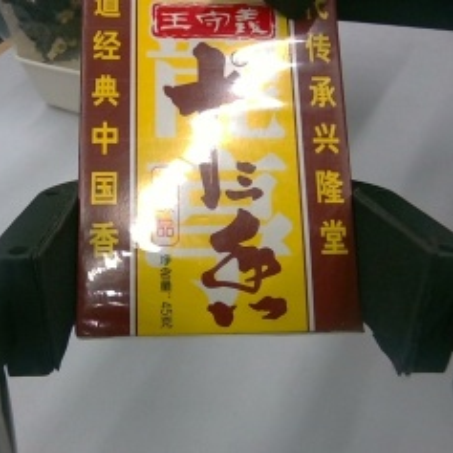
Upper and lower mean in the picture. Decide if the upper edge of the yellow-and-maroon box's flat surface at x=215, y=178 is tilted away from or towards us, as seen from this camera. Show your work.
Normal (right, down, forward): (0.14, -0.17, -0.98)
Result: Away
